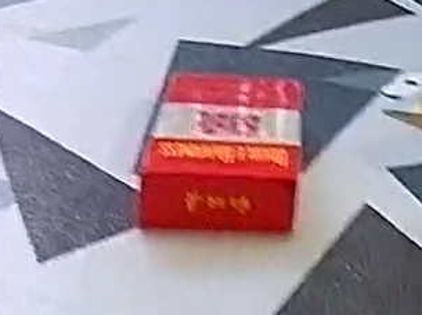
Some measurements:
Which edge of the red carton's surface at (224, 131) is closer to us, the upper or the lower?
lower
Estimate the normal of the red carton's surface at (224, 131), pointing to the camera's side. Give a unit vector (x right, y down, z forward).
(0.05, -0.87, -0.48)
